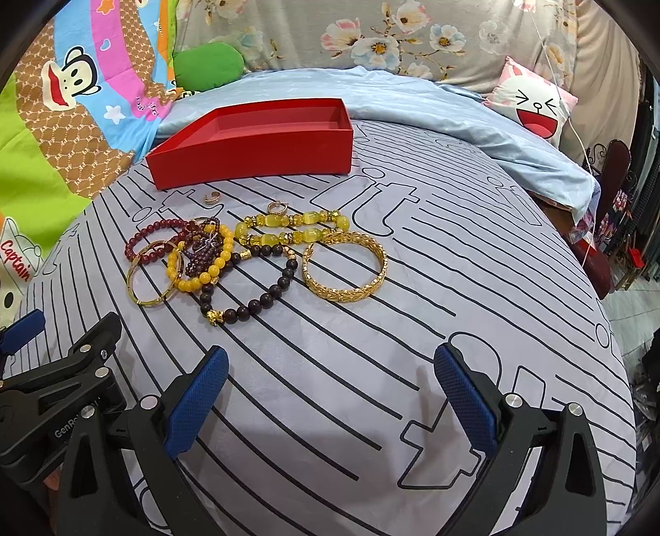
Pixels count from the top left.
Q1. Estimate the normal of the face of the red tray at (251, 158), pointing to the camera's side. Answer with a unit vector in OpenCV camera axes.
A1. x=0.02, y=0.76, z=-0.65

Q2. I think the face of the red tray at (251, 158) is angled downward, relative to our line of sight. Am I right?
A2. yes

